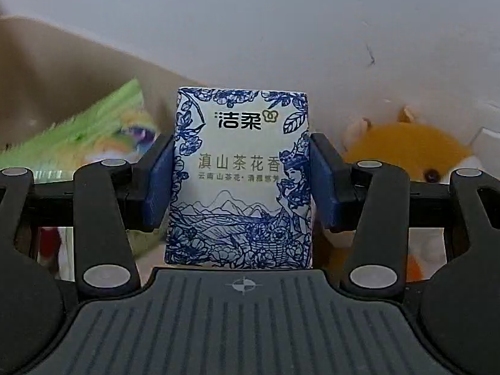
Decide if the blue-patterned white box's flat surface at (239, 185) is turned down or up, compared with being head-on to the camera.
Up
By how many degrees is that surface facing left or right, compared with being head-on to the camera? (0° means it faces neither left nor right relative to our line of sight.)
1° right
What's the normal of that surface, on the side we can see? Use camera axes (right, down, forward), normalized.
x=0.03, y=-0.17, z=-0.99
